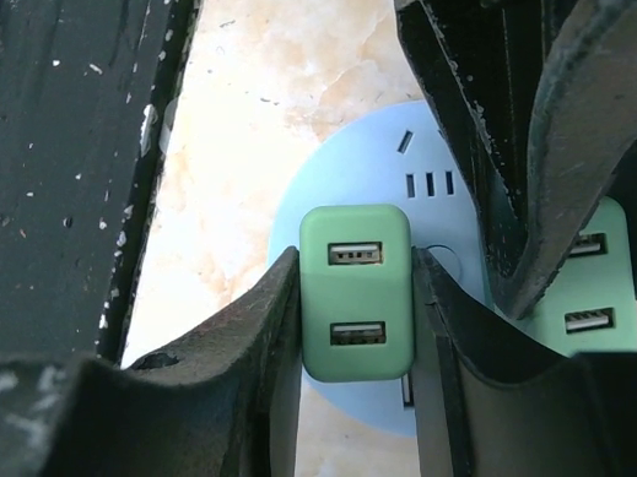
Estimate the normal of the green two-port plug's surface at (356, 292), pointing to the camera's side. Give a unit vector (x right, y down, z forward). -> (-0.02, 0.05, -1.00)
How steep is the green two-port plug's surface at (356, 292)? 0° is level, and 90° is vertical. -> 2 degrees
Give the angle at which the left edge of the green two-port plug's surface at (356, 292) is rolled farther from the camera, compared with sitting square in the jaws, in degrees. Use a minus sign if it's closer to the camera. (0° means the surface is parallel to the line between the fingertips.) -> -4
